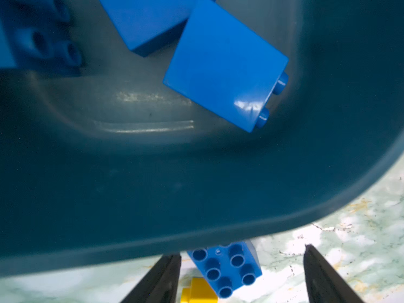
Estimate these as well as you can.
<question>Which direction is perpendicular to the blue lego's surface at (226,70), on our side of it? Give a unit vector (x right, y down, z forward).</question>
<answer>[-0.08, 0.26, -0.96]</answer>
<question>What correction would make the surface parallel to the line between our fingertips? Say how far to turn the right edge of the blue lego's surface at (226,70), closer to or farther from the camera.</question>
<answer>Turn it closer to the camera by 6°</answer>
